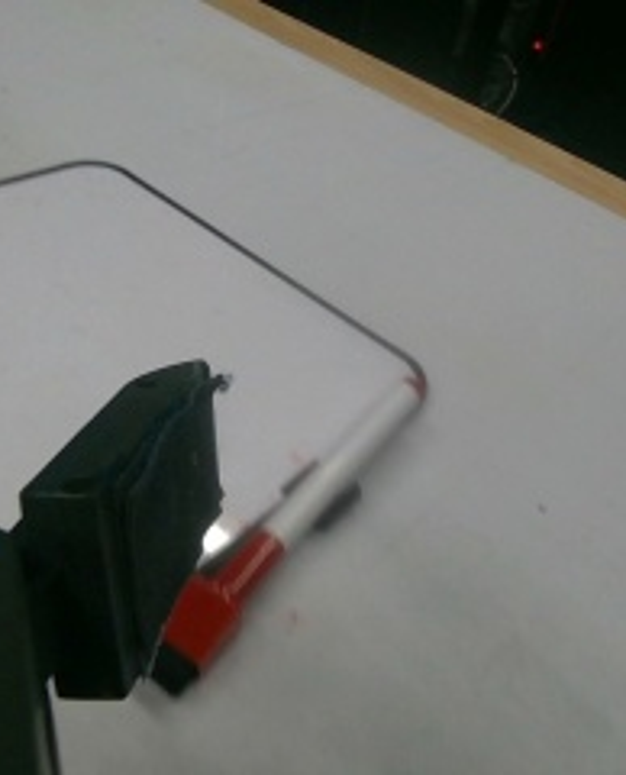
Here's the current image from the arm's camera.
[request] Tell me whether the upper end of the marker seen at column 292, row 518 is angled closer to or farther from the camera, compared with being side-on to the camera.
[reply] Farther.
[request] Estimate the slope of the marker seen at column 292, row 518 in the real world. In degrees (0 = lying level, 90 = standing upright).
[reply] 1°.
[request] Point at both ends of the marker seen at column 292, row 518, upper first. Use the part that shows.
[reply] column 420, row 378 and column 150, row 675
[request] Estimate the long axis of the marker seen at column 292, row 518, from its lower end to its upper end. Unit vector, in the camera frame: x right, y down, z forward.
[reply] x=0.55, y=-0.50, z=0.67
